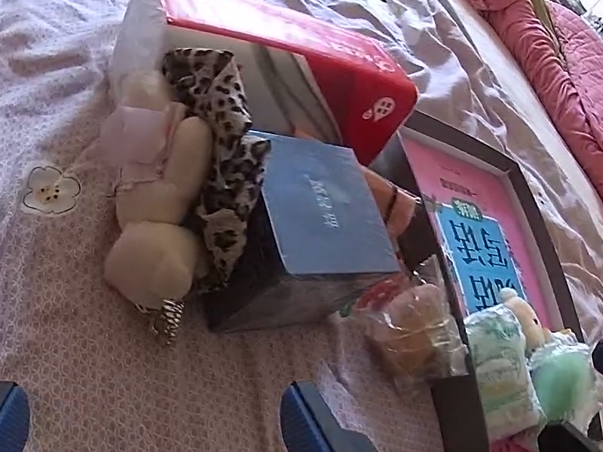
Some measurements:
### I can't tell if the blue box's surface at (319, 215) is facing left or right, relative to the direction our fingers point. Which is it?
Right.

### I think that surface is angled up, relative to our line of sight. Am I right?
Yes.

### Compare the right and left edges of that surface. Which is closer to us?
Left.

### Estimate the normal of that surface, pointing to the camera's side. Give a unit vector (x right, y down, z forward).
x=0.56, y=-0.49, z=-0.67

